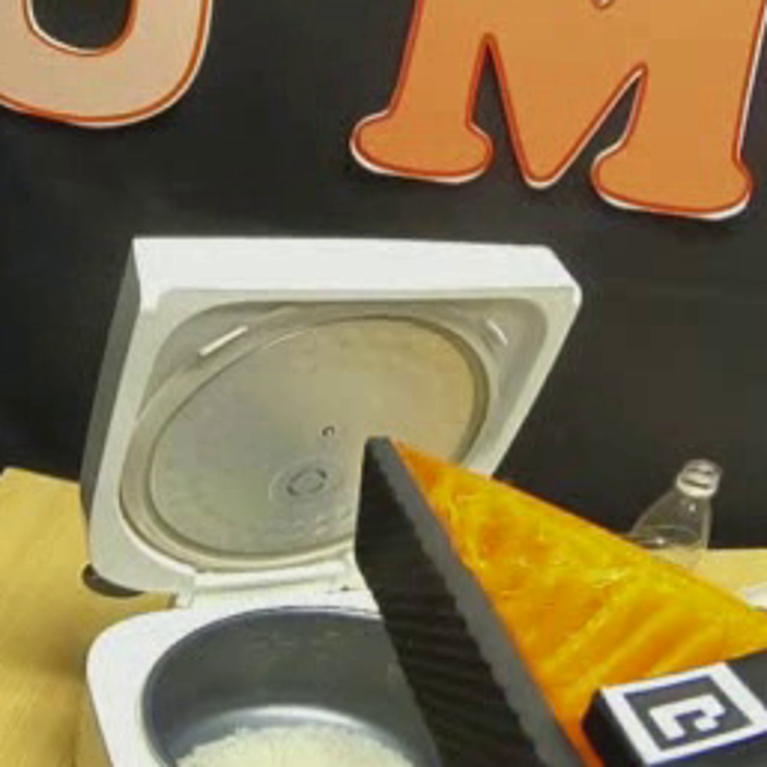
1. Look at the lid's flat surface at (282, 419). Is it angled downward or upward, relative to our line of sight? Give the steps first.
Normal (right, down, forward): [0.47, 0.58, -0.67]
Result: down
